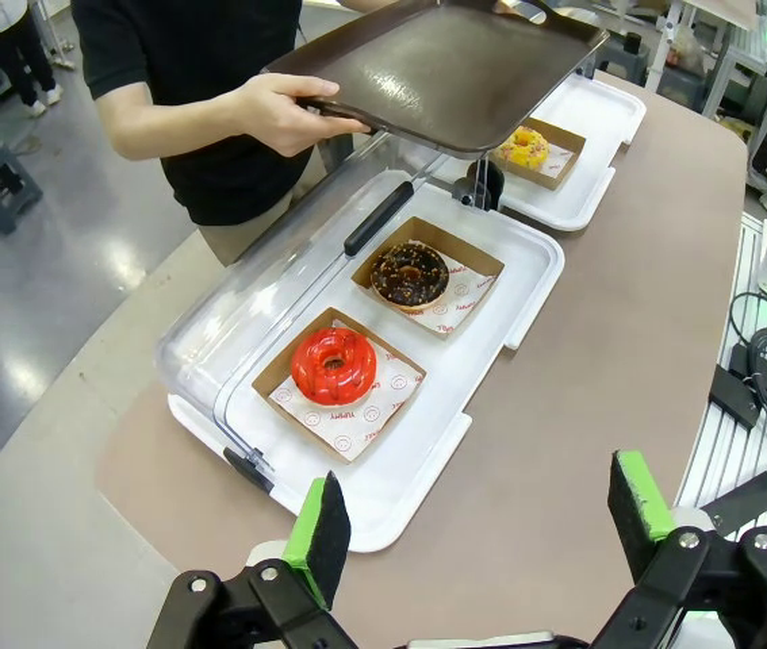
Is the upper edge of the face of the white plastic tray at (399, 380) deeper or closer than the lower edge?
Deeper.
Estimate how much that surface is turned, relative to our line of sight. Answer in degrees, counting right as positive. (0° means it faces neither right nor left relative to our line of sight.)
-1
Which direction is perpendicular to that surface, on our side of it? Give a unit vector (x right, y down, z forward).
x=-0.05, y=-0.52, z=-0.85
